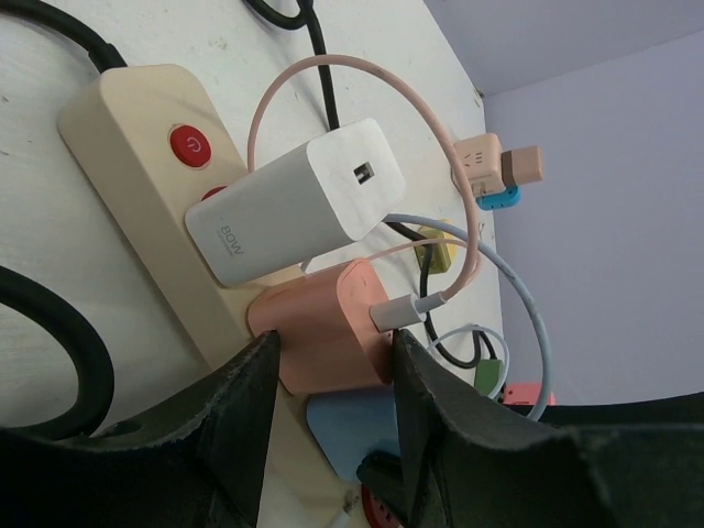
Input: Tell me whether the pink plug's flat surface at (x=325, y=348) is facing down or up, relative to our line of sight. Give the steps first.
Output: Normal (right, down, forward): [-0.41, 0.40, -0.82]
Result: down
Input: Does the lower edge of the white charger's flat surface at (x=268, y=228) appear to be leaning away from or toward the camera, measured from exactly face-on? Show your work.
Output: Normal (right, down, forward): [-0.42, 0.43, -0.80]
Result: away
